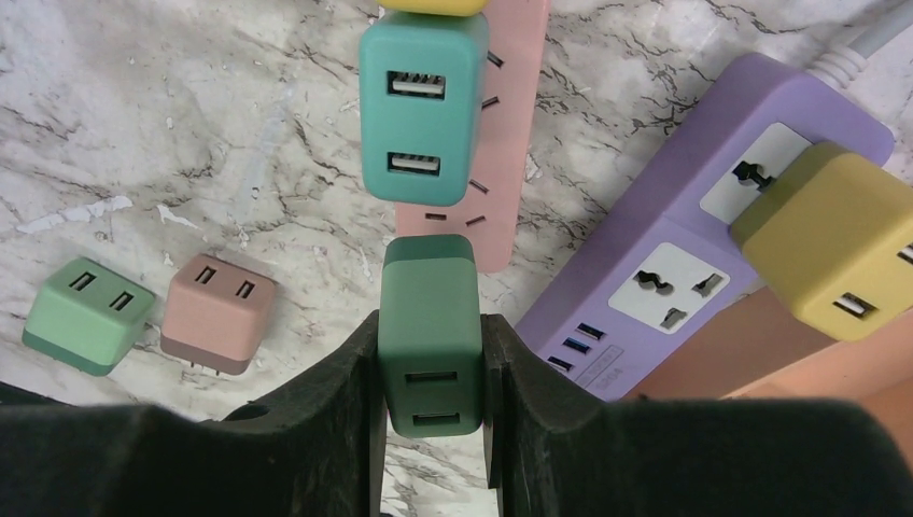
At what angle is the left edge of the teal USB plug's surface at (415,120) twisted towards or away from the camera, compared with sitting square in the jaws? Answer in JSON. {"direction": "away", "degrees": 5}
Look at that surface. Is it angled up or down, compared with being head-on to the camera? down
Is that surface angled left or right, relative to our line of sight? left
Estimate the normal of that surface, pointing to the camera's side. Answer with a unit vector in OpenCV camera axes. x=-0.09, y=0.55, z=-0.83
